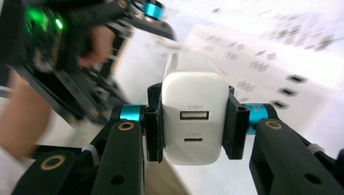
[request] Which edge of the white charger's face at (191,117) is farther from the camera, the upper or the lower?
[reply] The lower edge
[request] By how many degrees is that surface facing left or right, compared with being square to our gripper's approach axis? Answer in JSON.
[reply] {"direction": "left", "degrees": 1}
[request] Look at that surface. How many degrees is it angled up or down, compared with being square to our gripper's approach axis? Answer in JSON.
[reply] {"direction": "down", "degrees": 2}
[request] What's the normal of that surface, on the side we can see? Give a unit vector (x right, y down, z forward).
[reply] (-0.01, 0.34, -0.94)
